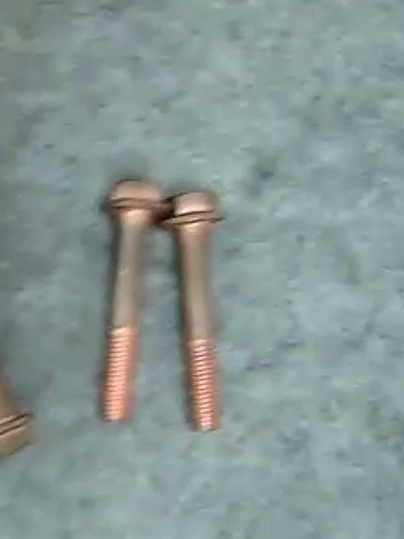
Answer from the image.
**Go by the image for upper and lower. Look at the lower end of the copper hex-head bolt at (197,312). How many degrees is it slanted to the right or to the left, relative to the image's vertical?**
4 degrees right

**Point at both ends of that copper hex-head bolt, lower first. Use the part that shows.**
(206,430) and (188,193)

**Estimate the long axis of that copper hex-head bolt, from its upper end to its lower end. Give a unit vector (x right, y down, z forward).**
(0.10, 0.99, -0.04)

